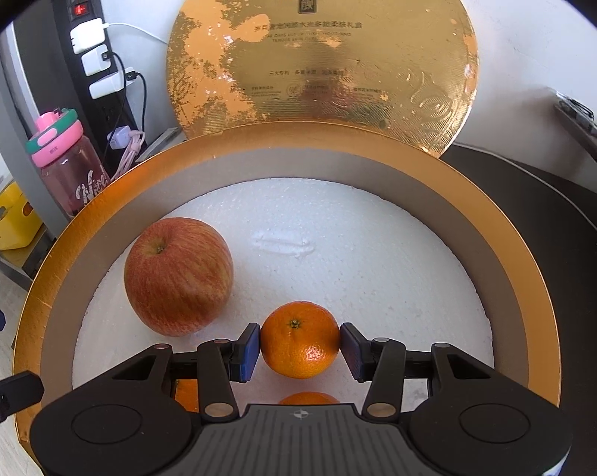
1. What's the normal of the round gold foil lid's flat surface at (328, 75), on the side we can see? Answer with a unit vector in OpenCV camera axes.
(-0.23, 0.44, -0.87)
